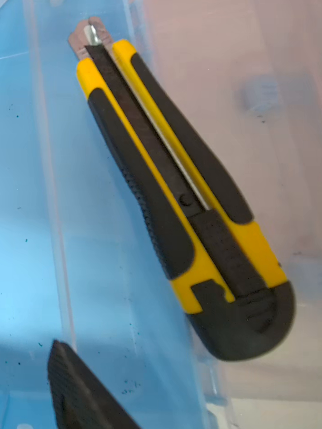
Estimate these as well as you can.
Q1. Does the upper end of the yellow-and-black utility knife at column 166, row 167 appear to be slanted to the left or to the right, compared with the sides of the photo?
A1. Left

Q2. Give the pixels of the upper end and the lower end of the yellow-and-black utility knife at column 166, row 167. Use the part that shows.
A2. column 82, row 20 and column 275, row 356

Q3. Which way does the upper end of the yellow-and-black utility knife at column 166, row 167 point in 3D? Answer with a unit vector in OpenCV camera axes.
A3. [-0.42, -0.91, 0.03]

